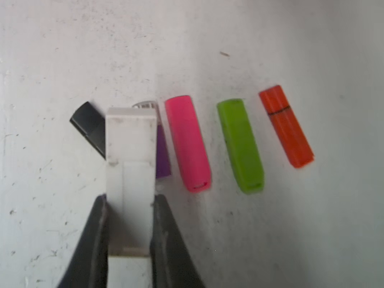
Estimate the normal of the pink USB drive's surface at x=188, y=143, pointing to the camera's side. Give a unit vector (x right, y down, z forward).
[0.42, -0.06, -0.91]
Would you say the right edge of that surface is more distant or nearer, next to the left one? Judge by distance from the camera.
more distant
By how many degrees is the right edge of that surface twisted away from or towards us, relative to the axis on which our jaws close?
away from us by 11 degrees
